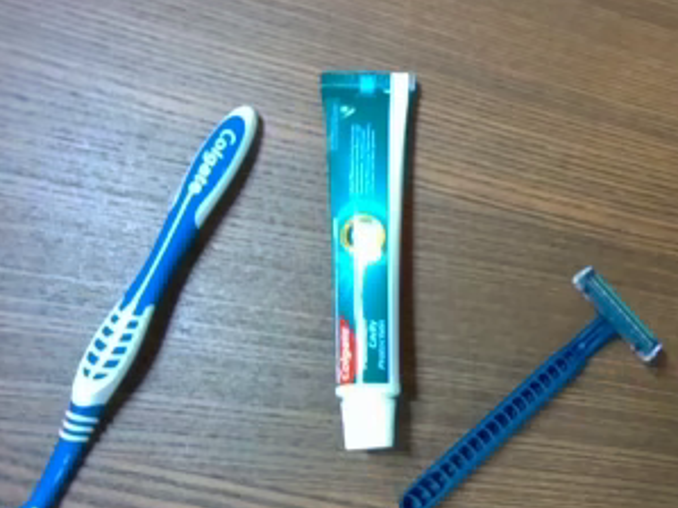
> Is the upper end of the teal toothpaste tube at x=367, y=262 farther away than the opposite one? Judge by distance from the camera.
yes
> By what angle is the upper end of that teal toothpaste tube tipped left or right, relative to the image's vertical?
left by 1°
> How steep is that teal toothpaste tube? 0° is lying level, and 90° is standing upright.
5°
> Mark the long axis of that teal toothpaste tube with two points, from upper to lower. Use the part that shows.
x=365, y=68 and x=369, y=448
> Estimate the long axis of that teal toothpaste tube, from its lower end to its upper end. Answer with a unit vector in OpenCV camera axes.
x=0.02, y=-0.95, z=0.30
